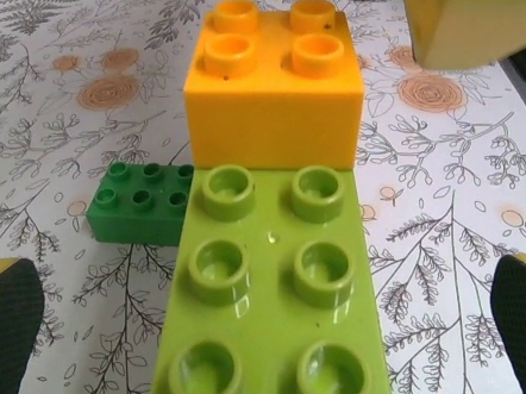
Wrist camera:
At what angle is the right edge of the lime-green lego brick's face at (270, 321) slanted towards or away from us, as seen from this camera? 0°
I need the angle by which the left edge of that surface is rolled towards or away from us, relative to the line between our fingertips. 0°
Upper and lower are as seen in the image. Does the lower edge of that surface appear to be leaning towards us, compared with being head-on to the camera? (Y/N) Y
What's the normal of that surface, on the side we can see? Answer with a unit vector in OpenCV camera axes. (-0.01, -0.63, -0.77)
